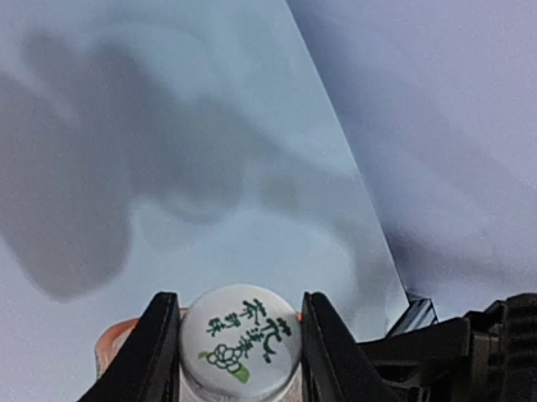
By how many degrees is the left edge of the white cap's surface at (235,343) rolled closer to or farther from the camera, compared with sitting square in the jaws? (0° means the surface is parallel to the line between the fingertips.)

closer to the camera by 3 deg

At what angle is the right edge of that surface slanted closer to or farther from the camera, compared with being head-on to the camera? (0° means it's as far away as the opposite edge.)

farther from the camera by 3 deg

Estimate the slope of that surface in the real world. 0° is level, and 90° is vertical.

37 deg

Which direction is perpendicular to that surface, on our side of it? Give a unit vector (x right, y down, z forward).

(0.11, -0.44, -0.89)

